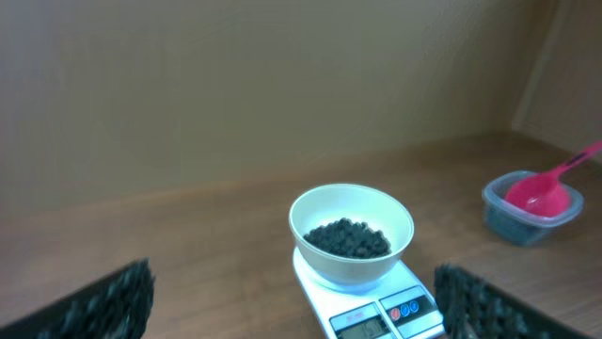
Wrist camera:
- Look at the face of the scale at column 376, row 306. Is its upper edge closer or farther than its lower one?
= Farther
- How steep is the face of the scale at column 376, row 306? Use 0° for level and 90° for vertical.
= 6°
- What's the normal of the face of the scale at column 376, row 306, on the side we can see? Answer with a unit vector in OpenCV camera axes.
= (0.06, -0.82, -0.57)
